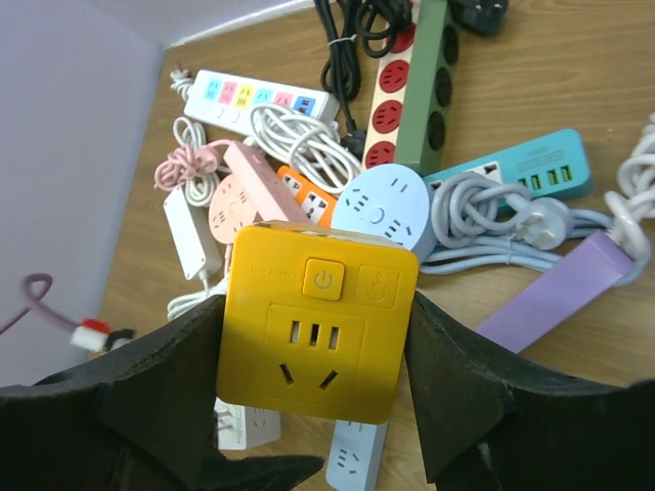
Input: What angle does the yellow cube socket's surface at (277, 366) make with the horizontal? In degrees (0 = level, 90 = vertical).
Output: 39°
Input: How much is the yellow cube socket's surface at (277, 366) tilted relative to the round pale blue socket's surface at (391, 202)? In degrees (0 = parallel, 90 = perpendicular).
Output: 42°
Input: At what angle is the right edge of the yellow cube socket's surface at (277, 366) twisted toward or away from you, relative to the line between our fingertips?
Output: 0°
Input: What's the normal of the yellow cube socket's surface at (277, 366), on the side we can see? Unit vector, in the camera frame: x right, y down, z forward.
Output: x=-0.01, y=0.03, z=-1.00
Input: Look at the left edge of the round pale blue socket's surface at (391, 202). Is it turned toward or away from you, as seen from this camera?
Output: away from me
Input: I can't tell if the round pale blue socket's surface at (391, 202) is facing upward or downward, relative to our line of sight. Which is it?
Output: upward
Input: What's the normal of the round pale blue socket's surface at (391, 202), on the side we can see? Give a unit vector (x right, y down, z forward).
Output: x=-0.61, y=-0.27, z=-0.74
